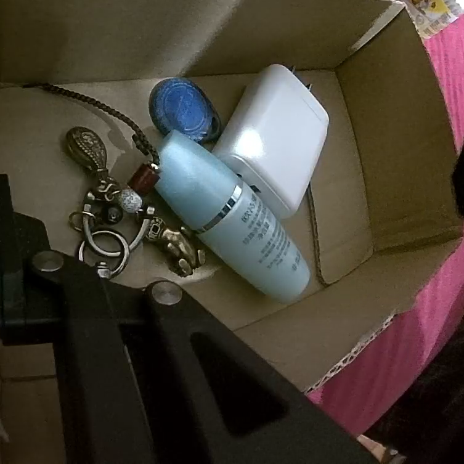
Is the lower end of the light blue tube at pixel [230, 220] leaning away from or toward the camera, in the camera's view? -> Away from the camera.
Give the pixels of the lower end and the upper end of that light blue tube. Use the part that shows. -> [296, 298] and [158, 144]
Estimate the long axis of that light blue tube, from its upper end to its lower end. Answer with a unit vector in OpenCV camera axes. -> (0.64, 0.66, 0.39)
